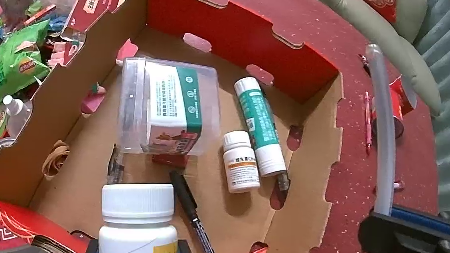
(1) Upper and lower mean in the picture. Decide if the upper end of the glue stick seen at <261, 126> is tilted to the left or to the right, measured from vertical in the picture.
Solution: left
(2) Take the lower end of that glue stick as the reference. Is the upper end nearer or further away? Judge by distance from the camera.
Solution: further away
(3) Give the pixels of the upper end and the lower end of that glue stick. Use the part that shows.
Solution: <245, 77> and <273, 175>
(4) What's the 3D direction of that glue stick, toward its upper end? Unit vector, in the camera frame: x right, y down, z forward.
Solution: [-0.22, -0.91, 0.35]
